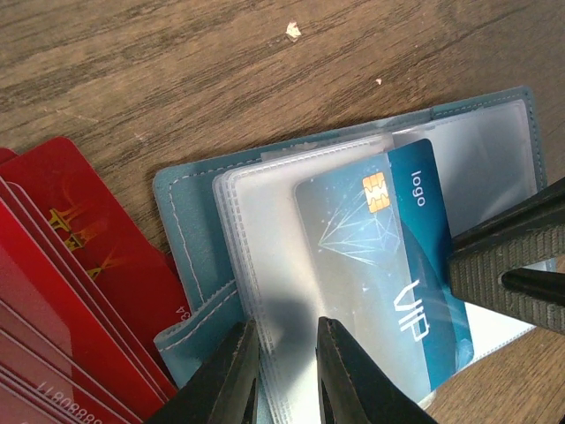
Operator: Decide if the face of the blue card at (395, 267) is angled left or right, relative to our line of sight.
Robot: Right.
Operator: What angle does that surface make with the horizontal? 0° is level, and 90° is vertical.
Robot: 1 degree.
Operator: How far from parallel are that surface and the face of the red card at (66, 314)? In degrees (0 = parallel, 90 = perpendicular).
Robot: 3 degrees.
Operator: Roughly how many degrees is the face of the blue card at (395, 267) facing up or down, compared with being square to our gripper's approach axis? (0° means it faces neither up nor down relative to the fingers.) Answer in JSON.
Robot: {"direction": "up", "degrees": 22}
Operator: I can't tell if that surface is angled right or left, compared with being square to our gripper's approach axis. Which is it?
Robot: Right.
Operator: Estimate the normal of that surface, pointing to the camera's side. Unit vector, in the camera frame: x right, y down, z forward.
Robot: (0.39, 0.03, -0.92)
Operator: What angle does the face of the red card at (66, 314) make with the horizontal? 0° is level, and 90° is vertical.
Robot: 3 degrees.
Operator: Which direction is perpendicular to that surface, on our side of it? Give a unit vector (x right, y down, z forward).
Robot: (0.44, 0.02, -0.90)
